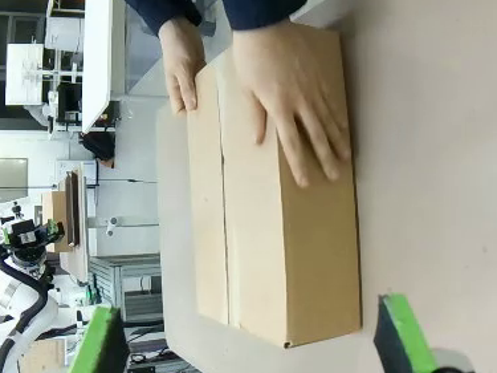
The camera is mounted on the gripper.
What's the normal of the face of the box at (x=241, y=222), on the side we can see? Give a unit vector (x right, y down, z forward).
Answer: (-0.87, 0.02, -0.49)
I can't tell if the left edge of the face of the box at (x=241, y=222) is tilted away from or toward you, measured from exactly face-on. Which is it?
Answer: Away
